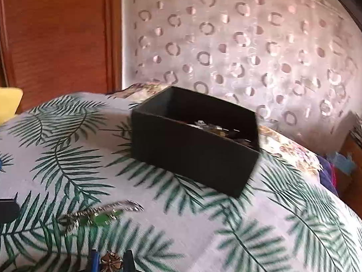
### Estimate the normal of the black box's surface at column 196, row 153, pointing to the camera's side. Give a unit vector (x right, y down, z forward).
(-0.30, 0.42, -0.86)

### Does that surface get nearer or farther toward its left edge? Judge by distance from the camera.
Farther.

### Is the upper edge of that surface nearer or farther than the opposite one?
Nearer.

